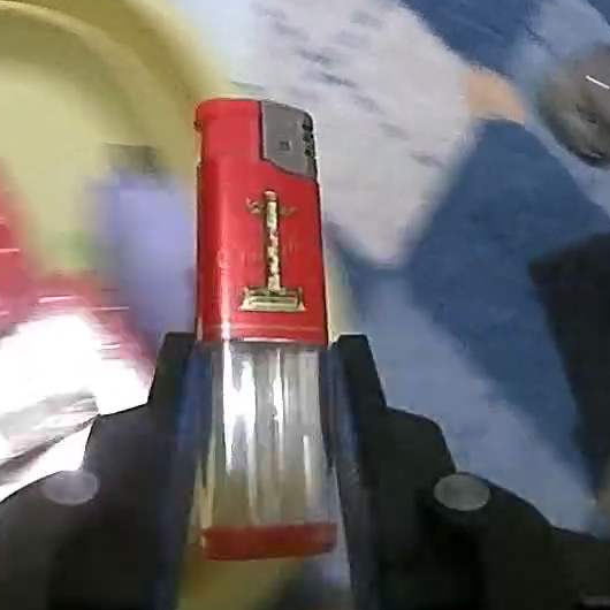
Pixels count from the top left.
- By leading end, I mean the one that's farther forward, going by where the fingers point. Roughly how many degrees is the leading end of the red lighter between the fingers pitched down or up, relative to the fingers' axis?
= 51 degrees up
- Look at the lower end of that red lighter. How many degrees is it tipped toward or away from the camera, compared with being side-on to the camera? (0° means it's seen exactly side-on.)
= 13 degrees toward
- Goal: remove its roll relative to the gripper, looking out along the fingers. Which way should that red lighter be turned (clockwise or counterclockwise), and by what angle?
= Turn it 1 degree clockwise
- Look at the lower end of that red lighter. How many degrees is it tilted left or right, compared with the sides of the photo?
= 1 degree right
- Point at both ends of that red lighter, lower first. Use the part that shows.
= [270, 558] and [259, 97]
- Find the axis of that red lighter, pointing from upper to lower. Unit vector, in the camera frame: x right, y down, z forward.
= x=0.04, y=0.97, z=-0.24
